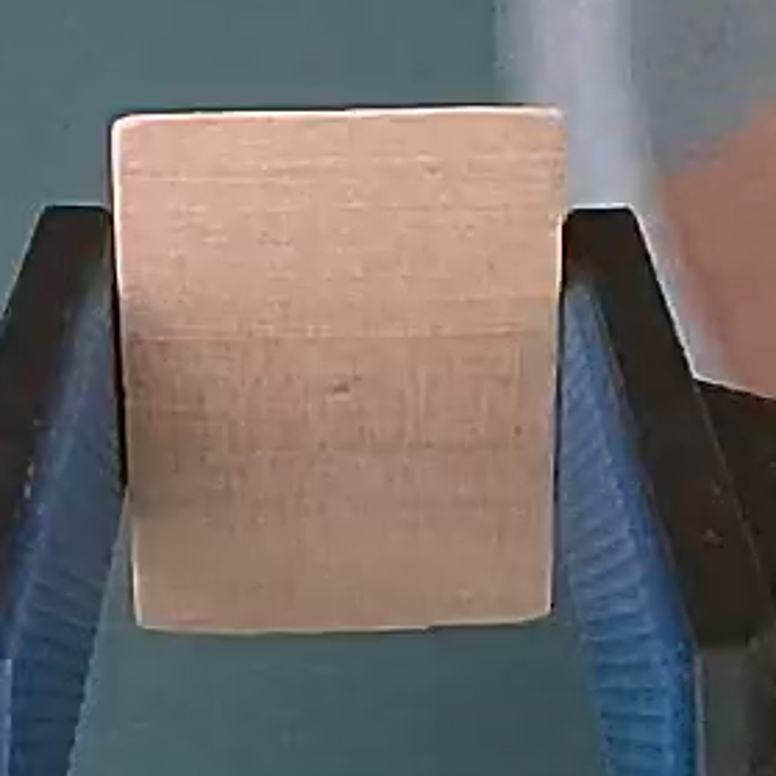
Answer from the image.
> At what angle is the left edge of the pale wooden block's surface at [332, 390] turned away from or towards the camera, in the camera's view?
Away from the camera by 2 deg
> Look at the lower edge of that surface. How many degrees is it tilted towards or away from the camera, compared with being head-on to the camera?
Away from the camera by 23 deg
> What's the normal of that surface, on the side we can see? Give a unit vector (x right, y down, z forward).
[-0.01, 0.39, -0.92]
